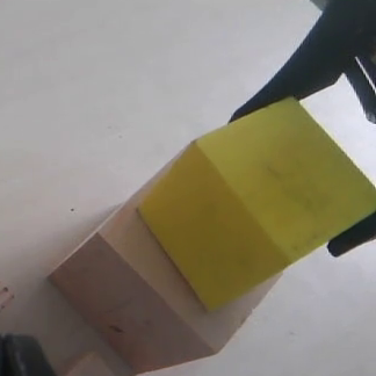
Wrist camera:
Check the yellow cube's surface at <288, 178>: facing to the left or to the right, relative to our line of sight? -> to the right
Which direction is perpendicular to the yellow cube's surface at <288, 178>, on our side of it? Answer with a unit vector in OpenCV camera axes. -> x=0.46, y=-0.43, z=-0.78
